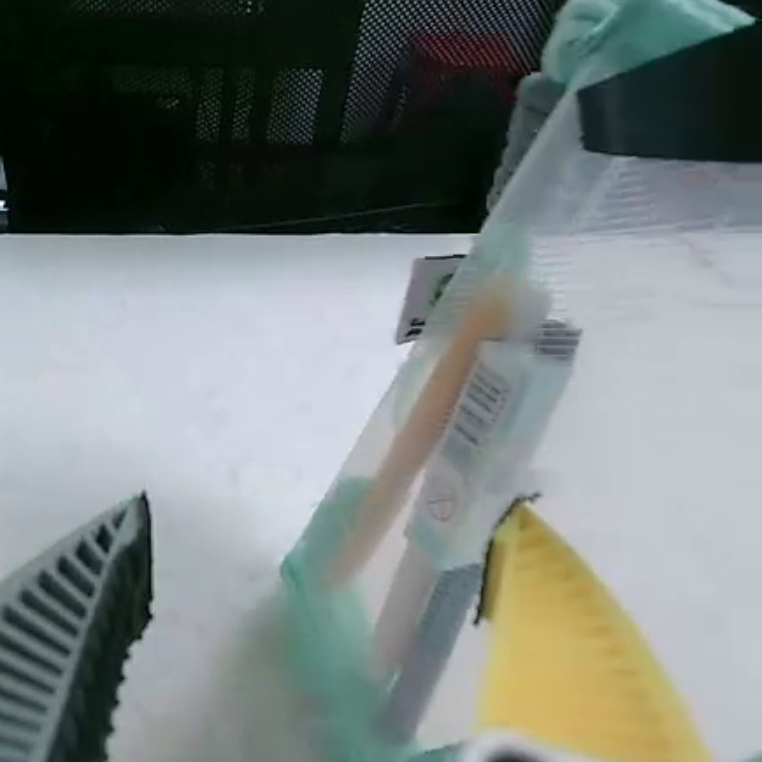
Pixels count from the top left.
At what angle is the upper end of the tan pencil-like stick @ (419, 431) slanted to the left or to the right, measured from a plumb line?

to the right by 8 deg

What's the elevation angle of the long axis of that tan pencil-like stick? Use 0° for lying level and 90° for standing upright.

81 deg

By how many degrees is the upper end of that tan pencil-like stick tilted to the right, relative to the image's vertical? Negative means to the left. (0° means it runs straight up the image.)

28

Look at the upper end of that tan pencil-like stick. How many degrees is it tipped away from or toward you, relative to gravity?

away from me by 4 deg

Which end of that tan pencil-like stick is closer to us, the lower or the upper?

the upper end

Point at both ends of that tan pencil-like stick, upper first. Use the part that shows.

(502, 274) and (339, 585)

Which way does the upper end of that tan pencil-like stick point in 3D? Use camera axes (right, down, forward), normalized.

(0.34, -0.75, -0.57)

